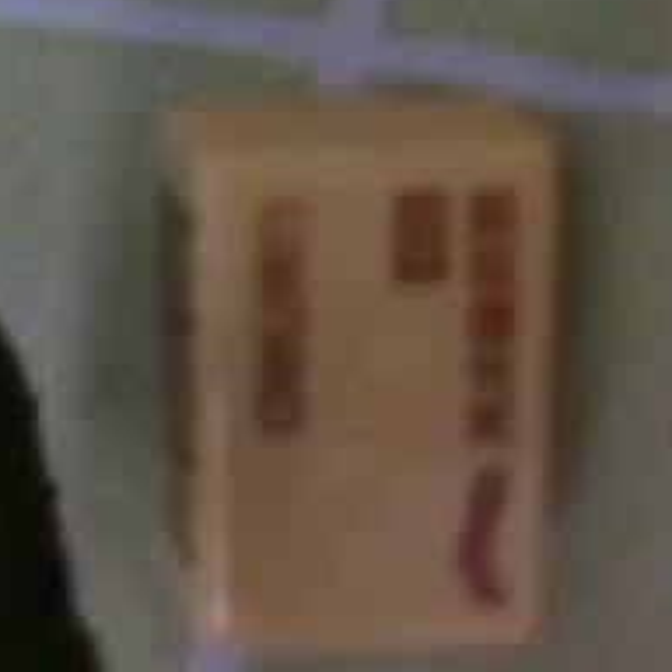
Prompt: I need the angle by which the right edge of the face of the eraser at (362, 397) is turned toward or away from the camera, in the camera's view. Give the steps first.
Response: Normal (right, down, forward): (0.32, 0.31, -0.90)
Result: 20° away

